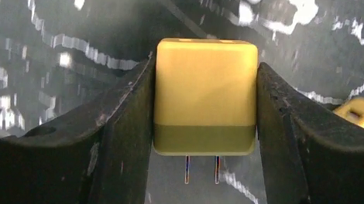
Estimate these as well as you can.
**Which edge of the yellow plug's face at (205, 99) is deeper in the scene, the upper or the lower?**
The lower edge.

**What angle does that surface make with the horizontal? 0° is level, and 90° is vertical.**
7°.

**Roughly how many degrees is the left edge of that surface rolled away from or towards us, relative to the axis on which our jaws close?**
Towards us by 3°.

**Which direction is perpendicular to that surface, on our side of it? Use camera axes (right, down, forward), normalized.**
[-0.03, 0.21, -0.98]

